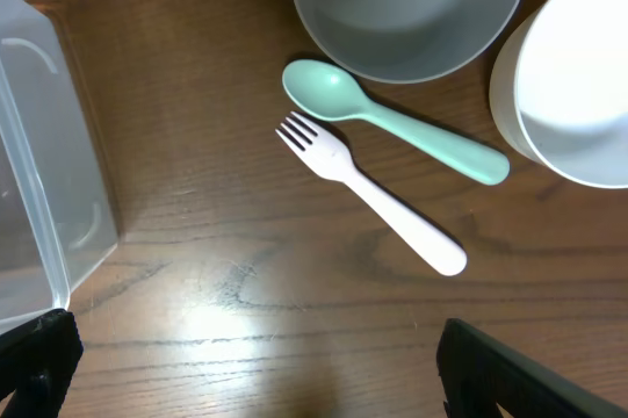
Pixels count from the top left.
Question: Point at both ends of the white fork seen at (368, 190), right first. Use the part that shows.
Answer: (462, 270) and (284, 119)

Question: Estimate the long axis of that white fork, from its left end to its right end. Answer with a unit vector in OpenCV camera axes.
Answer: [0.75, 0.62, 0.23]

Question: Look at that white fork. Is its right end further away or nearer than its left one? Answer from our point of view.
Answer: Further away

